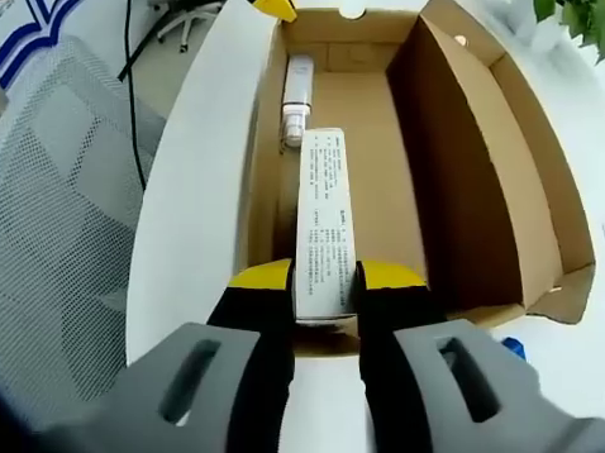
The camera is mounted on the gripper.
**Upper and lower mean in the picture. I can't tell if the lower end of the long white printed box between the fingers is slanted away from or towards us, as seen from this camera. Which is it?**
towards

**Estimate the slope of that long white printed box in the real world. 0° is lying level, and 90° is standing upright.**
9°

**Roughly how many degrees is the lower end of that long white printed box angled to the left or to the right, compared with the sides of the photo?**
right by 1°

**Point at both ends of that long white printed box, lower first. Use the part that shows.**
326,322 and 322,129

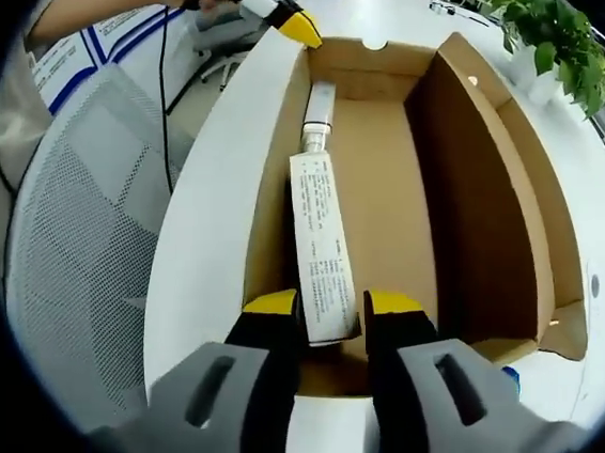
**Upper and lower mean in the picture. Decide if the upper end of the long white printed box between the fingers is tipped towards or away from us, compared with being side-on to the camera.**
away

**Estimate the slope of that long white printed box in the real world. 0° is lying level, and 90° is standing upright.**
1°

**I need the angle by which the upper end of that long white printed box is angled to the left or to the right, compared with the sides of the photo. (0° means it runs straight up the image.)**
left by 8°

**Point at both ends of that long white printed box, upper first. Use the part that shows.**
310,152 and 335,343

